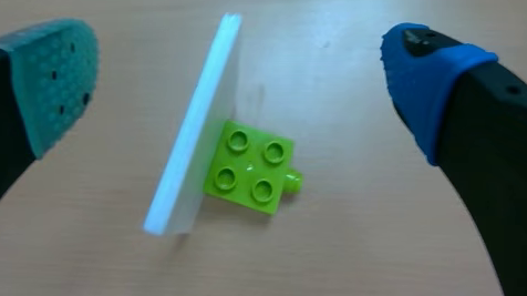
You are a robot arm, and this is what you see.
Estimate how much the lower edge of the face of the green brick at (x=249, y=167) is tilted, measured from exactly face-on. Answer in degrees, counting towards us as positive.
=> 0
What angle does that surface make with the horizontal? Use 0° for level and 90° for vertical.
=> 6 degrees
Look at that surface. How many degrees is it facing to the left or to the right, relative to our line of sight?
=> 3 degrees to the right
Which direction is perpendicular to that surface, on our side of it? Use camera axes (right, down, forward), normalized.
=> [0.09, -0.04, -1.00]
